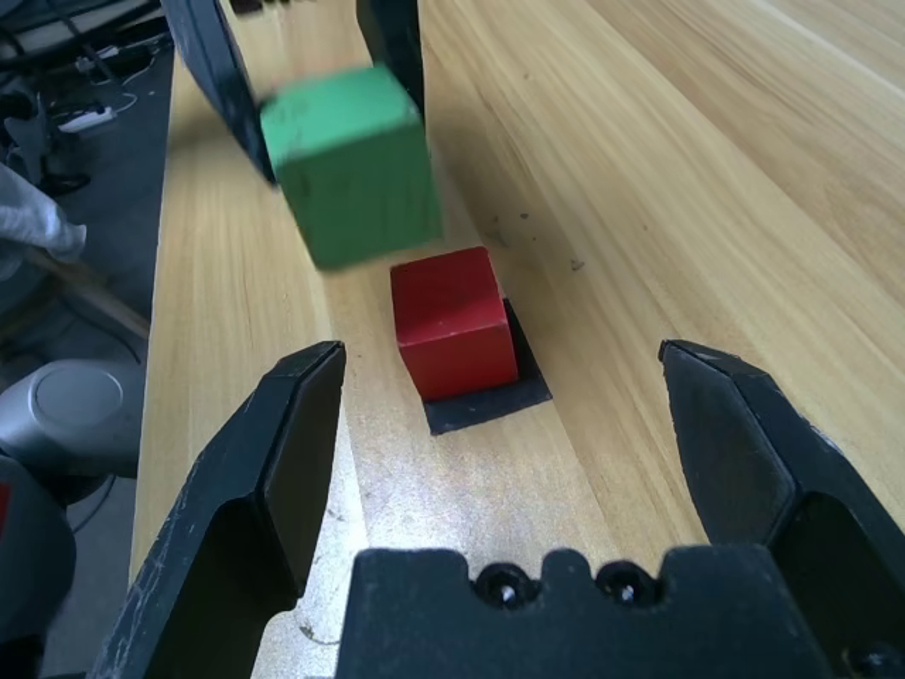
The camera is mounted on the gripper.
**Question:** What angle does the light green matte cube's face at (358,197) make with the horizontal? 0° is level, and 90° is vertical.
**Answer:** 85°

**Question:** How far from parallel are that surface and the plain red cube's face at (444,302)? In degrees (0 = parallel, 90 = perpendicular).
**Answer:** 82°

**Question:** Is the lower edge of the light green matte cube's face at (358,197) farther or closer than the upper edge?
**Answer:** Farther

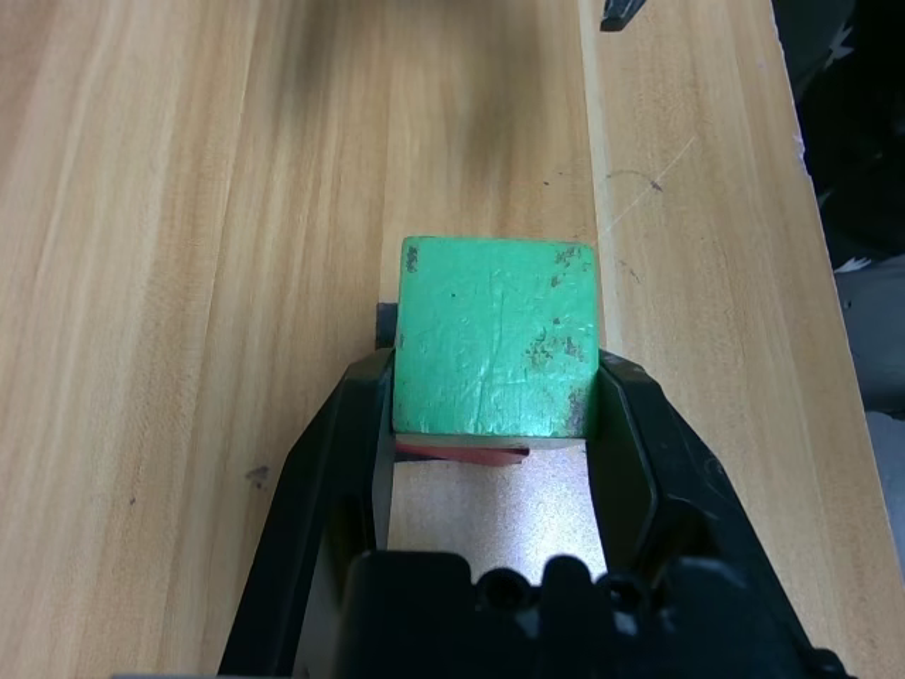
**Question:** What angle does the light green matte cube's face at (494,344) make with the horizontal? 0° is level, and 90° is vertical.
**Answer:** 4°

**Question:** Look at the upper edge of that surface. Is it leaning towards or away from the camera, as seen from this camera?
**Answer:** Away

